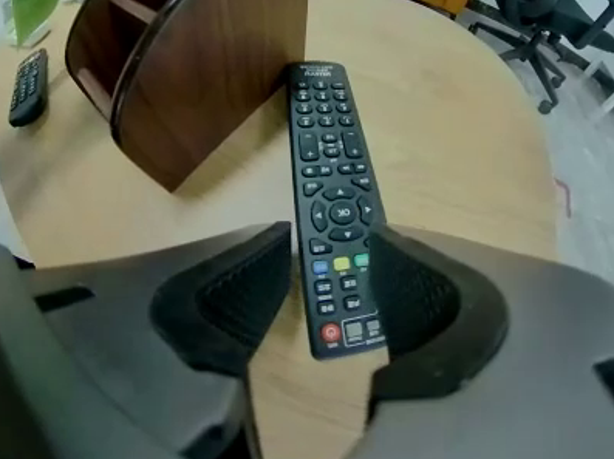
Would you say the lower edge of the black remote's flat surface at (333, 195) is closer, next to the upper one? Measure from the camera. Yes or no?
yes
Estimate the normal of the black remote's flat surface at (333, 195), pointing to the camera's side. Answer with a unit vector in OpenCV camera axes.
x=0.02, y=-0.18, z=-0.98
